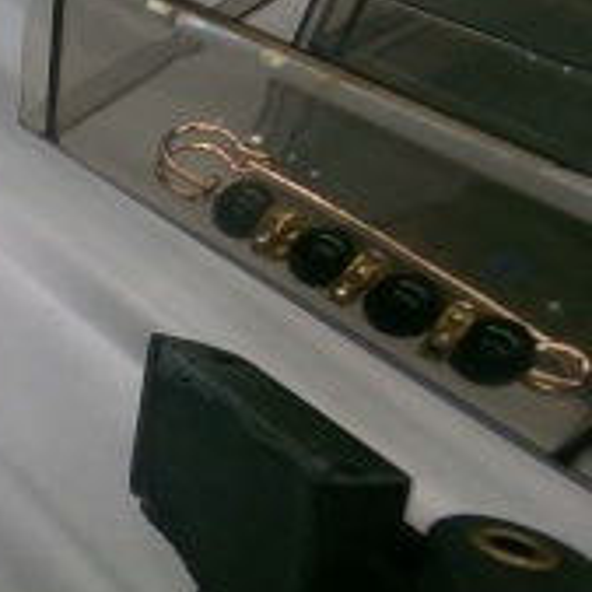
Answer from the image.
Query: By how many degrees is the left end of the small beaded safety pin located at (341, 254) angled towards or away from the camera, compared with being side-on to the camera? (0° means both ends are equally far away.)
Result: 8° away
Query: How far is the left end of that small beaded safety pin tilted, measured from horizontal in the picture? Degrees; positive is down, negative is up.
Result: -33
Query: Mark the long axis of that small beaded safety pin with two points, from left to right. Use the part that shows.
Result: (162, 139) and (567, 397)
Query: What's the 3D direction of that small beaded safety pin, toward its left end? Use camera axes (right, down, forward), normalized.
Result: [-0.77, -0.62, 0.13]
